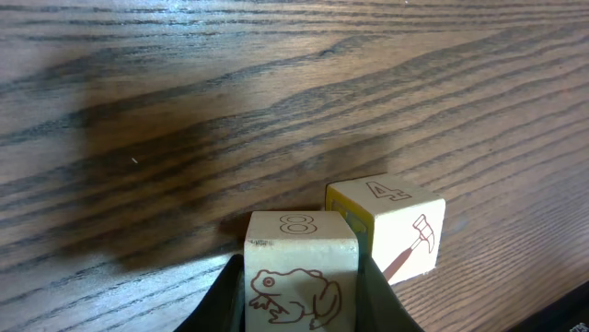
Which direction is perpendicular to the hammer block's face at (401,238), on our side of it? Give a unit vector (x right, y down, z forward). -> (0.39, 0.26, -0.88)
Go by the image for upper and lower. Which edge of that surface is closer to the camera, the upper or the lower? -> the upper edge
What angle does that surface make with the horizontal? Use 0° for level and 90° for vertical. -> 1°
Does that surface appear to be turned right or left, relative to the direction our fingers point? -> right
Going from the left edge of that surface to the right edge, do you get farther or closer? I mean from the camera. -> farther
